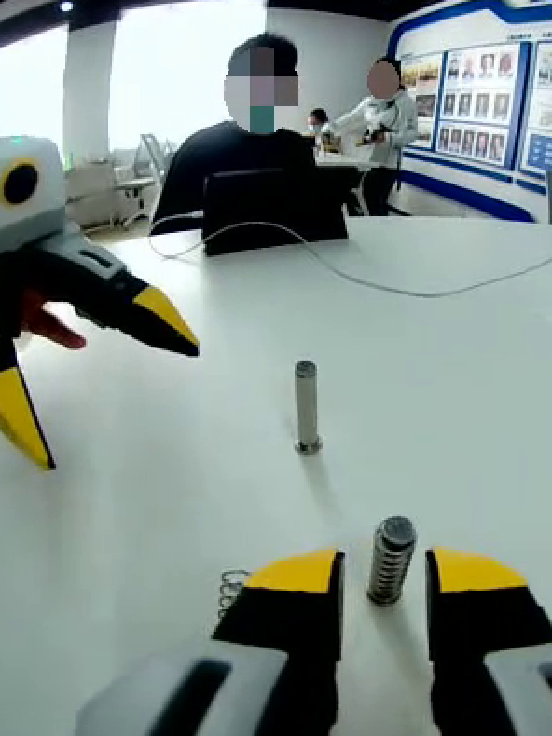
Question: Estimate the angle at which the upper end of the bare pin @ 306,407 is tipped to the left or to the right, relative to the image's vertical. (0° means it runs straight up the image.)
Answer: 2 degrees left

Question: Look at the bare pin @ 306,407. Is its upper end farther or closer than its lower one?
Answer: closer

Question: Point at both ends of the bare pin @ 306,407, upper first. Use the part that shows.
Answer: 305,360 and 308,453

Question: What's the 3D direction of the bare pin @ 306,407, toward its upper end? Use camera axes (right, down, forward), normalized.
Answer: [-0.06, -0.82, -0.57]

